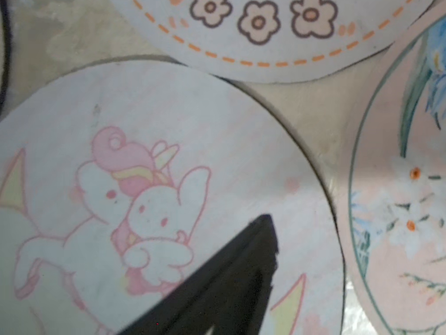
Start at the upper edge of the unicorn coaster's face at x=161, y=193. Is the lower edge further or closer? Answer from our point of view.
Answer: further
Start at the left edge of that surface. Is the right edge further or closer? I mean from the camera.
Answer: closer
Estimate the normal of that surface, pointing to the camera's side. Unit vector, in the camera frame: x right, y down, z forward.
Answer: x=-0.55, y=0.22, z=-0.81
